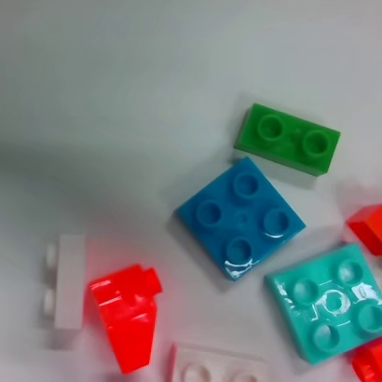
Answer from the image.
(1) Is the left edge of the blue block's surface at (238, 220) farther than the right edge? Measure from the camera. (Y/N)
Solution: N
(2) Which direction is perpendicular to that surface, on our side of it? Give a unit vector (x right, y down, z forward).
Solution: x=0.10, y=-0.08, z=-0.99
